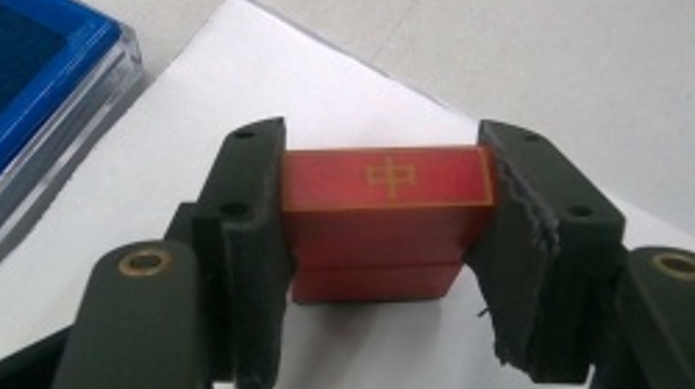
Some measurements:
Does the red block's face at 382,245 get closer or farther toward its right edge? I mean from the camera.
Farther

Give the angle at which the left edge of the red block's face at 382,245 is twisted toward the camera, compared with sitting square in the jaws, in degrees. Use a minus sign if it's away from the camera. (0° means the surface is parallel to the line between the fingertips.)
5

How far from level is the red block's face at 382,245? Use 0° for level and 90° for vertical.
74°

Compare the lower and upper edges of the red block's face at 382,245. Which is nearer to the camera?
Upper

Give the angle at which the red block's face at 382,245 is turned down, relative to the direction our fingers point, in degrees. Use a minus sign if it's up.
35

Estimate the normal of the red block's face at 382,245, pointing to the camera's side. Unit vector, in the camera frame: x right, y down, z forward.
x=0.10, y=0.75, z=-0.65

